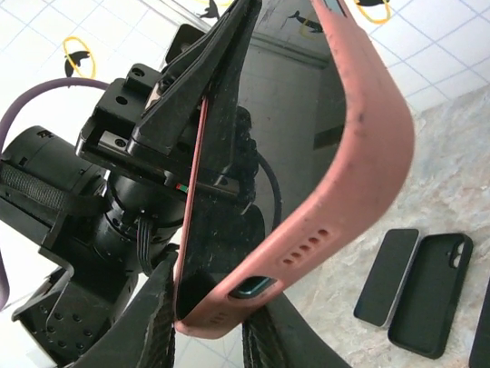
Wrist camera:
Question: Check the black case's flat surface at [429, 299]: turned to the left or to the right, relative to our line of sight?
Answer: Left.

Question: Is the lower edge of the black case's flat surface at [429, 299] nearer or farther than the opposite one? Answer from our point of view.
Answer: Nearer.

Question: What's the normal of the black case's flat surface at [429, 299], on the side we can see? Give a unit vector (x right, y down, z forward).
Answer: x=-0.81, y=-0.55, z=-0.20

